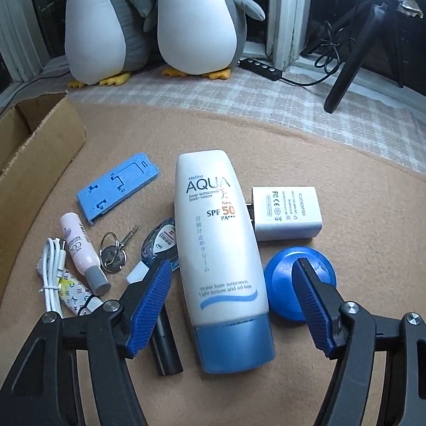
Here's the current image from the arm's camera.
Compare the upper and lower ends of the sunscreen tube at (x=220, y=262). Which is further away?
The upper end
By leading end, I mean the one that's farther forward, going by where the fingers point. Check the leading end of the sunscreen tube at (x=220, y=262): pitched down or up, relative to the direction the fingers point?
Up
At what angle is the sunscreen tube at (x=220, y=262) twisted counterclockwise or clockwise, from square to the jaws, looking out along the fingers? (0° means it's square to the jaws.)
Counterclockwise by 13°
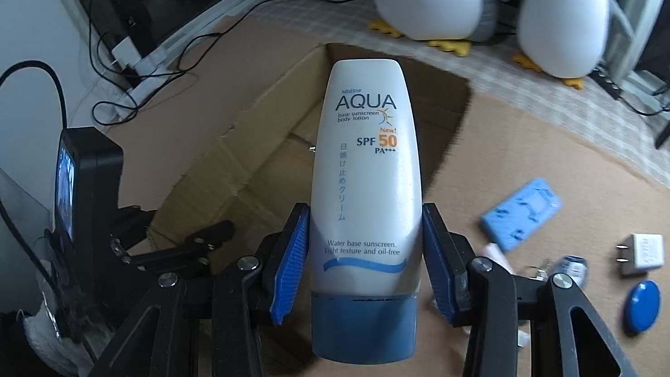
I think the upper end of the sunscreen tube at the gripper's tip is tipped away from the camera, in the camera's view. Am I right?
Yep
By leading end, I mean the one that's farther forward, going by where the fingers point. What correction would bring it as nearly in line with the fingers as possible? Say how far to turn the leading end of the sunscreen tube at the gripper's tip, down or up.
Turn it down by 51°
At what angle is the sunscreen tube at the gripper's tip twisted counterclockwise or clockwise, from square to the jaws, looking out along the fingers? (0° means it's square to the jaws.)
0°
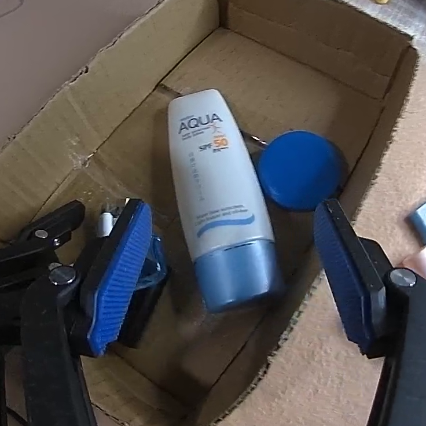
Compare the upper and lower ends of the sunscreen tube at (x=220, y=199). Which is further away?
The upper end
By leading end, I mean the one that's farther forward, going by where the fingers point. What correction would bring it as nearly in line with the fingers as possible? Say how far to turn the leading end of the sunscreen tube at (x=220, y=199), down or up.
Turn it down by 35°
